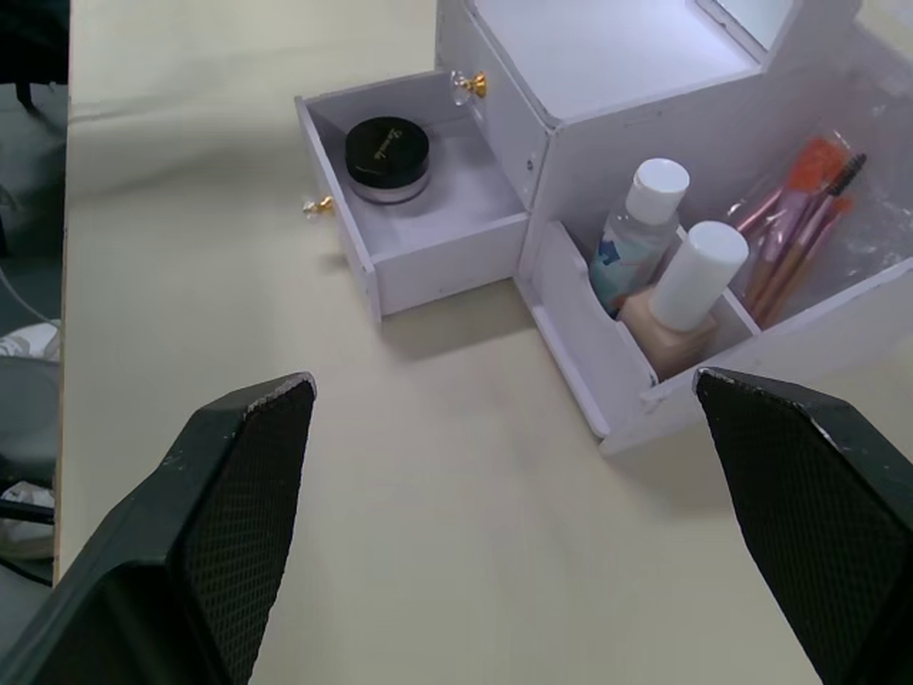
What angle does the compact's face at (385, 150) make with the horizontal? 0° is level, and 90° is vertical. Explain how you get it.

Normal (right, down, forward): [0.05, -0.46, -0.89]
Up: [0.07, -0.52, -0.85]
Result: 4°.

